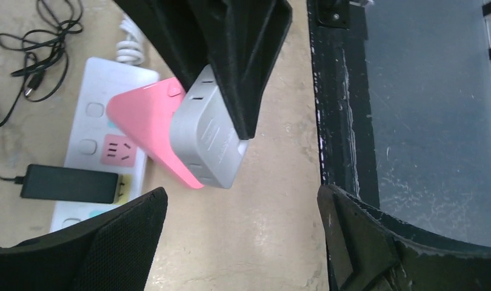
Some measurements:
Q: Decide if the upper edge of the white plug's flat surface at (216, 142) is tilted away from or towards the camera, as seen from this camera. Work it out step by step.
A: Normal (right, down, forward): x=0.85, y=0.12, z=-0.52
Result: towards
